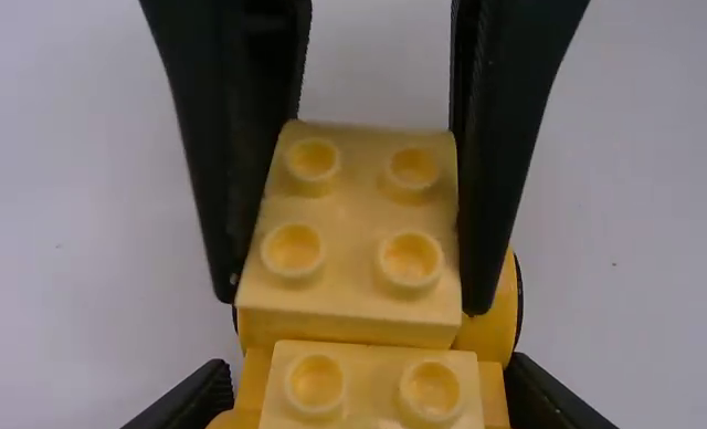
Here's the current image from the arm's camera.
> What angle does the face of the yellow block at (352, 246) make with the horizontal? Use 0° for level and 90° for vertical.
14°.
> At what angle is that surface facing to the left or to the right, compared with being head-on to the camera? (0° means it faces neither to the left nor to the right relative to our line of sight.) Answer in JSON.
{"direction": "left", "degrees": 2}
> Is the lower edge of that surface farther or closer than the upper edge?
Closer.
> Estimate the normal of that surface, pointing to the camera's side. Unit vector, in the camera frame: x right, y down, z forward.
x=-0.04, y=-0.43, z=-0.90
